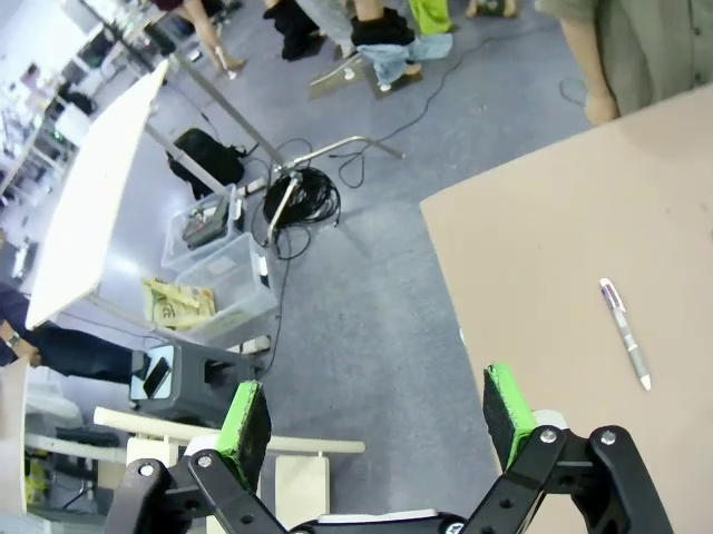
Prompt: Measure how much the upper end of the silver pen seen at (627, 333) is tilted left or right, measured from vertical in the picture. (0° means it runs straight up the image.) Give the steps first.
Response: Ends: upper (602, 278); lower (648, 390)
Result: left by 22°

